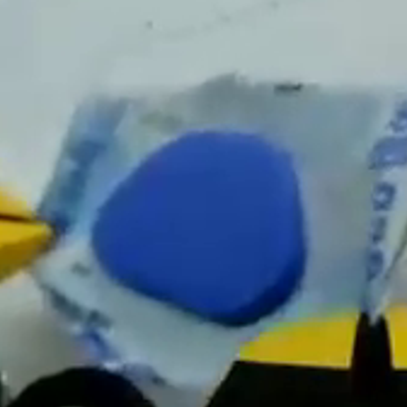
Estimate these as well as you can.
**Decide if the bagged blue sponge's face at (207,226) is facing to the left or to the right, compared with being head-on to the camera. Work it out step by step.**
Normal (right, down, forward): x=-0.62, y=-0.44, z=-0.65
Result: To the left

